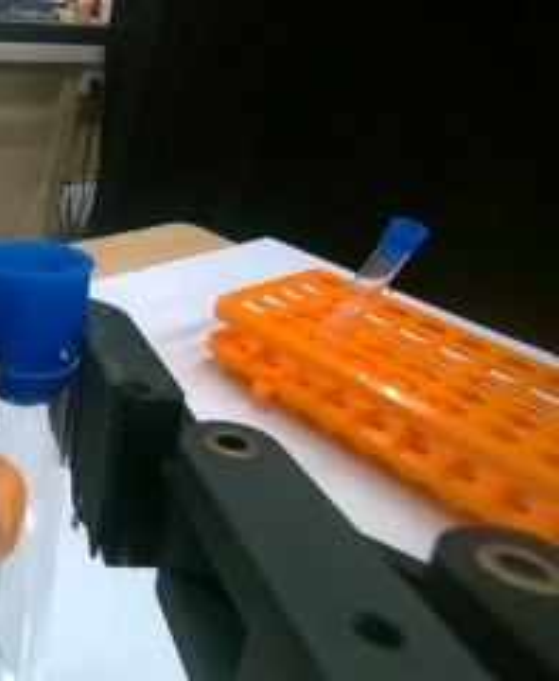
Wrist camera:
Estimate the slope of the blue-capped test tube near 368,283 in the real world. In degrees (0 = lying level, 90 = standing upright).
75°
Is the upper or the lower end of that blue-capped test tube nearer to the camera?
The upper end
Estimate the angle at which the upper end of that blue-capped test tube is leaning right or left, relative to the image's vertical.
38° right
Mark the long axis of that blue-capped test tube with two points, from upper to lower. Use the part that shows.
415,223 and 325,339
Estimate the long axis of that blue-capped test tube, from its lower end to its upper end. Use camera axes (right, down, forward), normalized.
(0.42, -0.67, -0.62)
